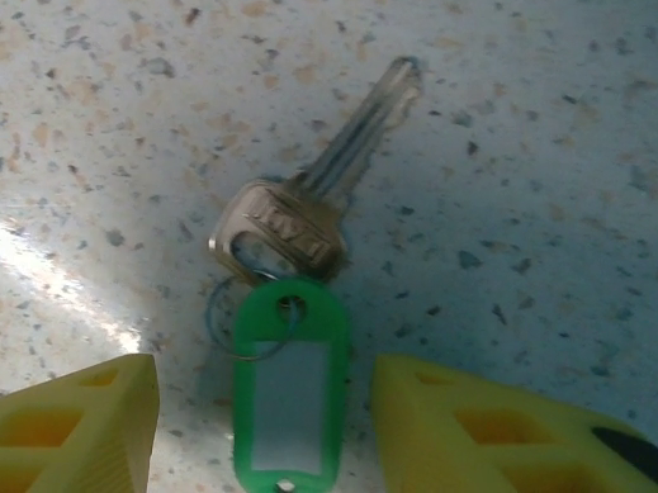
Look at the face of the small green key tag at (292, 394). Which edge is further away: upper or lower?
The lower edge
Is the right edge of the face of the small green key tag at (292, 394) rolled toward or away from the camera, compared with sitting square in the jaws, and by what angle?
Toward the camera by 4°
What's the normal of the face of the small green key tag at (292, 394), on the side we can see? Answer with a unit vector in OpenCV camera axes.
[0.06, 0.20, -0.98]
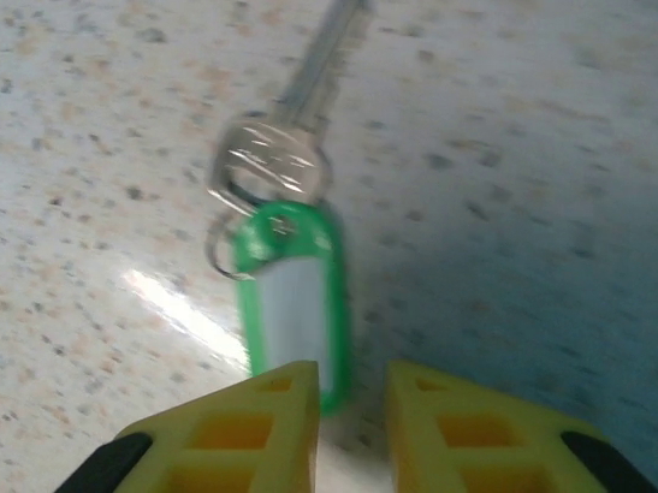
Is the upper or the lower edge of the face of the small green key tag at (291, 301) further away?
The lower edge
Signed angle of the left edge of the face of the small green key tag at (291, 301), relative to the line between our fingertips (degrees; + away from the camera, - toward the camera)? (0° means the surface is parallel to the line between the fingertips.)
10
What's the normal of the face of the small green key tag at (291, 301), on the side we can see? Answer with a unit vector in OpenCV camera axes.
[-0.22, 0.10, -0.97]
